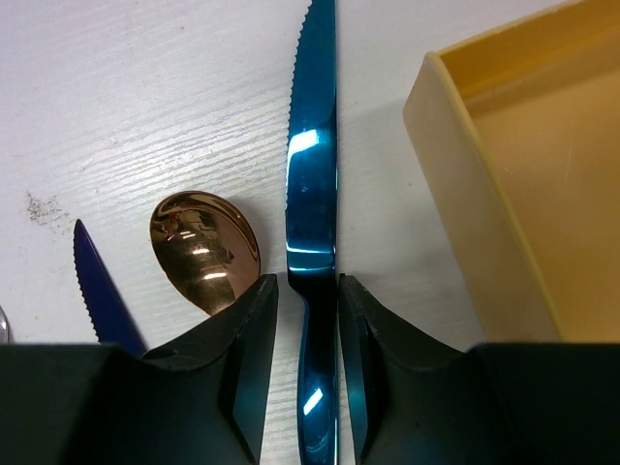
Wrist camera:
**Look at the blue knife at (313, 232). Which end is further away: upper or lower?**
the lower end

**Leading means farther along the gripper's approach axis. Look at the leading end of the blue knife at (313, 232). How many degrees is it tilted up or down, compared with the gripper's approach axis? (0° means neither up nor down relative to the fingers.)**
48° up

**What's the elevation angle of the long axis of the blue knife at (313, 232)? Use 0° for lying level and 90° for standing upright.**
1°

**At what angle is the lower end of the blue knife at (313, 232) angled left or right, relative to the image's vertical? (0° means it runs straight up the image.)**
1° right

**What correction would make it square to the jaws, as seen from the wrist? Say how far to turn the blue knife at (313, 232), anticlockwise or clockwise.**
0°

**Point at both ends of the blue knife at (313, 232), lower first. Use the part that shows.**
(316, 464) and (311, 0)

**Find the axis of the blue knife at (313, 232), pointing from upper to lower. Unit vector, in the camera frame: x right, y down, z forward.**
x=0.01, y=0.99, z=0.12

